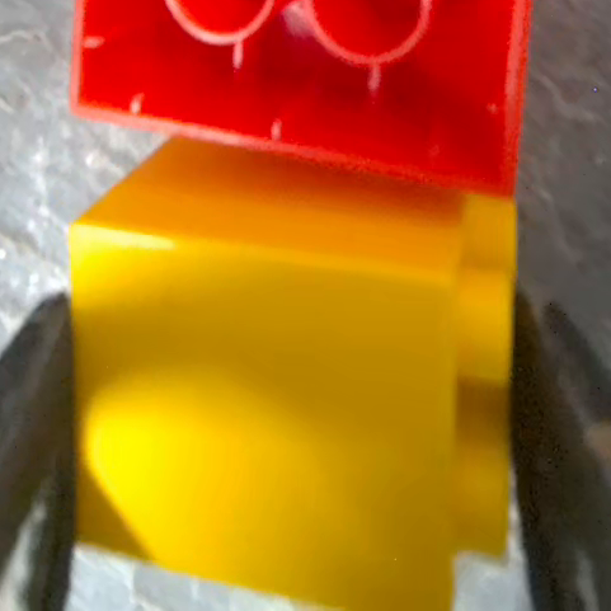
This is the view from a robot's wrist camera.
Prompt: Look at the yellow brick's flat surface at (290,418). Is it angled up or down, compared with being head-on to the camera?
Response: Down

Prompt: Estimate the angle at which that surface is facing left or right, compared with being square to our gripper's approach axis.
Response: Left by 13 degrees

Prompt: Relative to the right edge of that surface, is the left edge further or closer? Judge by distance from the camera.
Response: Further

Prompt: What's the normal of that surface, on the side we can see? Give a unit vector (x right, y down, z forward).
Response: [-0.21, 0.50, -0.84]

